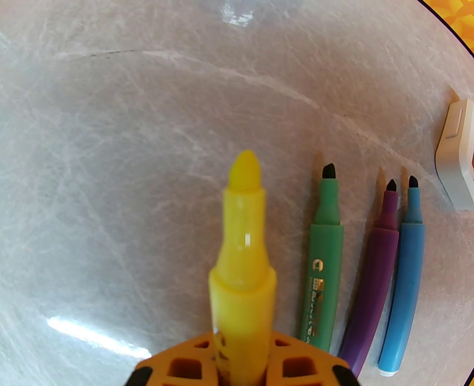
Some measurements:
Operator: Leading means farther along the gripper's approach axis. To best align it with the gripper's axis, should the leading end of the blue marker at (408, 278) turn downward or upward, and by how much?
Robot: Turn it 58 deg down
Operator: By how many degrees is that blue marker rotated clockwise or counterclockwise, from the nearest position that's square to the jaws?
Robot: 6 deg CW
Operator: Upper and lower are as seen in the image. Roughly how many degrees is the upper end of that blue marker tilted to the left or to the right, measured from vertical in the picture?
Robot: 8 deg right
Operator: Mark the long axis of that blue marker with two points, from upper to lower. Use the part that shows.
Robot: (412, 176) and (384, 375)
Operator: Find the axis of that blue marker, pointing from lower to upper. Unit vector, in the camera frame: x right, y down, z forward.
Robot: (0.08, -0.99, 0.14)
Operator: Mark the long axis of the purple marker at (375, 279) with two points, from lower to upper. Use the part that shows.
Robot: (341, 372) and (393, 180)
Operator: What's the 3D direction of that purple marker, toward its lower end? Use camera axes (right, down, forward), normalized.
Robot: (-0.25, 0.96, -0.15)
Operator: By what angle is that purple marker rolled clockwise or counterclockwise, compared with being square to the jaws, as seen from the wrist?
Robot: 18 deg CW
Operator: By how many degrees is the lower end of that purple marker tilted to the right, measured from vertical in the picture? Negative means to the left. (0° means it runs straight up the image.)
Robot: -15
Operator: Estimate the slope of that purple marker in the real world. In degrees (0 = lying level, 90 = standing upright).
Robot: 2 deg
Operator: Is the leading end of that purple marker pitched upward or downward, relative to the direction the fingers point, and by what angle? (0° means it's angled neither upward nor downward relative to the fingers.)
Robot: 57 deg up
